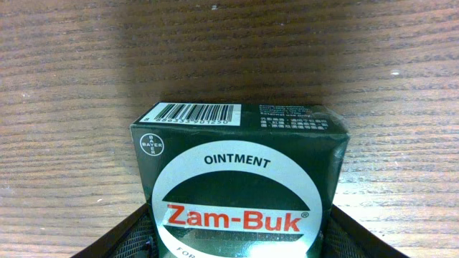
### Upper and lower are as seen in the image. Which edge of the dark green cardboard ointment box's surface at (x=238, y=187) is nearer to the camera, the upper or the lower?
The upper edge

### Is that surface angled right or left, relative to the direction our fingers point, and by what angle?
4 degrees left

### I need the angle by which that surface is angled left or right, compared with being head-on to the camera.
3 degrees left

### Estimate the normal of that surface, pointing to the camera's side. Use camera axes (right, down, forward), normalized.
(-0.08, 0.32, -0.94)

